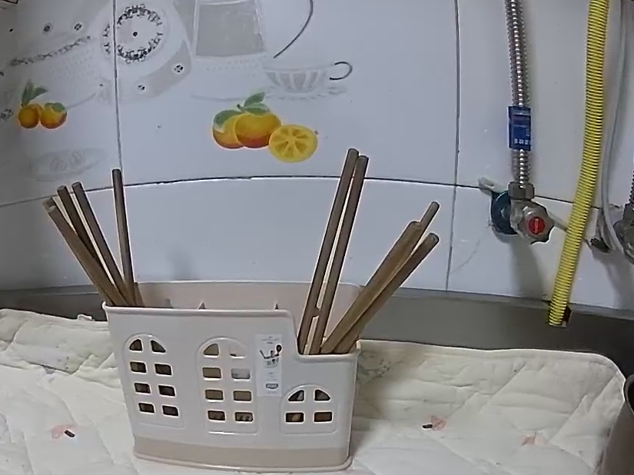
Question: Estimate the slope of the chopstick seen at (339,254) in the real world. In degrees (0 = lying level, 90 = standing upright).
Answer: 77 degrees

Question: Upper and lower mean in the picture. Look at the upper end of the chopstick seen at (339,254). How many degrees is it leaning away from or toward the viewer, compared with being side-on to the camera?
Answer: 12 degrees toward the viewer

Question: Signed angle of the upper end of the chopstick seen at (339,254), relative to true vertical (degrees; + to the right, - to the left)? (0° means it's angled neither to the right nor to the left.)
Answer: 12

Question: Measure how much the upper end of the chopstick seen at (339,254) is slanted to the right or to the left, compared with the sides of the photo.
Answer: 14 degrees to the right

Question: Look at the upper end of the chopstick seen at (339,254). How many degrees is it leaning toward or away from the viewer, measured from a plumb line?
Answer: 2 degrees away from the viewer

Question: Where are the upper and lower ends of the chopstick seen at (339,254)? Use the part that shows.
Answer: (363,154) and (313,354)

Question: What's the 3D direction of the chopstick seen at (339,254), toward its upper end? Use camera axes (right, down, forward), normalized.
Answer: (0.23, -0.96, -0.18)

